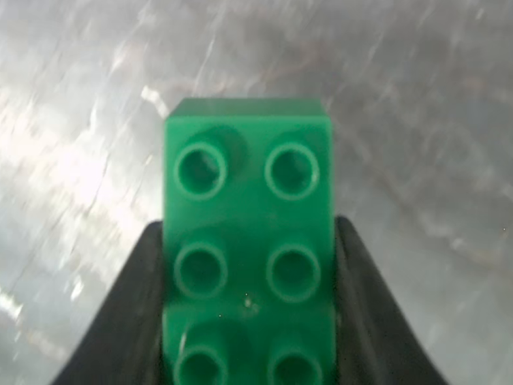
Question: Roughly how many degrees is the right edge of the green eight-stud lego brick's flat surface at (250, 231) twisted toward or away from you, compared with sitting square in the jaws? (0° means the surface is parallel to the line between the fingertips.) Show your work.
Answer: Normal (right, down, forward): (-0.03, 0.28, -0.96)
Line between the fingertips: (1.00, 0.00, 0.02)
Result: Toward by 3°.

